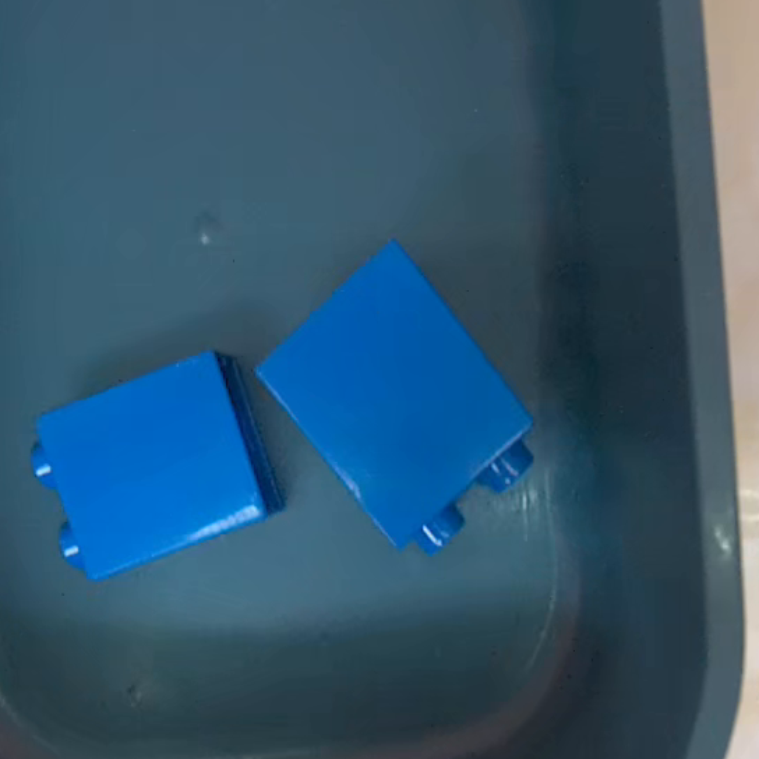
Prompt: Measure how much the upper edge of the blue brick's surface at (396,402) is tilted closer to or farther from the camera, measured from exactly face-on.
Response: Farther from the camera by 2 degrees

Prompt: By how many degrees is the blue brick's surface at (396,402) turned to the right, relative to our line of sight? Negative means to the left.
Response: -3

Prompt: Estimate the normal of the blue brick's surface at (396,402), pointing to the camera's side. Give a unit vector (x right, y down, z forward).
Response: [-0.07, -0.06, -1.00]

